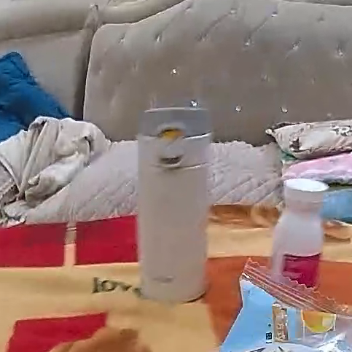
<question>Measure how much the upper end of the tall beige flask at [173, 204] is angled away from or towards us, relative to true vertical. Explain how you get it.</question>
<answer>Ends: upper [175, 106]; lower [176, 303]
Axis, lower to upper (right, down, forward): [-0.01, -0.96, -0.29]
Up: [0.01, -0.96, -0.28]
Result: 1° towards</answer>
